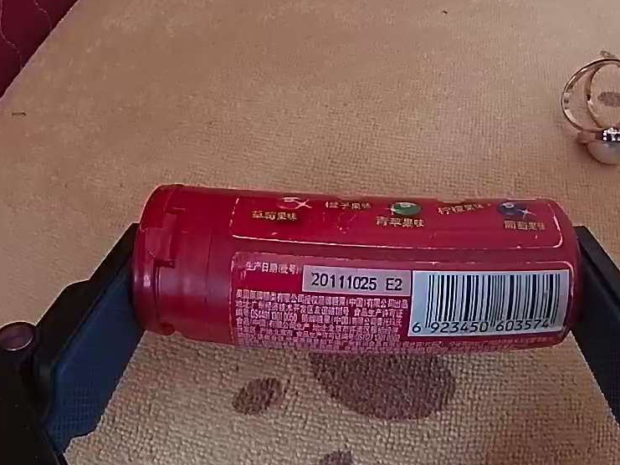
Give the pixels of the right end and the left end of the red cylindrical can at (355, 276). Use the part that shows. (579, 272) and (133, 255)
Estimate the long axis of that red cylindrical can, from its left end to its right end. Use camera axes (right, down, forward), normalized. [1.00, 0.05, -0.07]
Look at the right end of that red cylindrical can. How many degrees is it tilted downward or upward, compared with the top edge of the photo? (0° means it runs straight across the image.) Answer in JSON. {"direction": "down", "degrees": 2}
